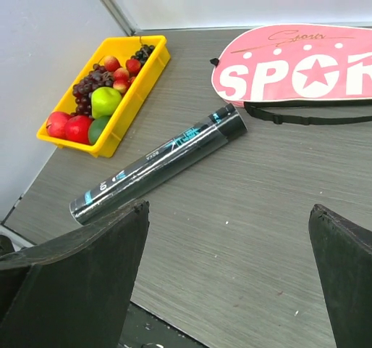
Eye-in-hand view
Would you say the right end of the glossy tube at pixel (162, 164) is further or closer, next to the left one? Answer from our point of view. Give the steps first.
Ends: right (241, 117); left (73, 217)
Axis, left to right (right, down, forward): (0.84, -0.50, -0.21)
Result: closer
